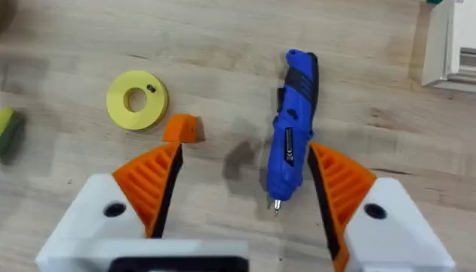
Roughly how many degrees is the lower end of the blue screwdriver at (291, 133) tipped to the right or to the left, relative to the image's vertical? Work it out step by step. Ends: lower (276, 214); upper (306, 50)
Result: 11° left
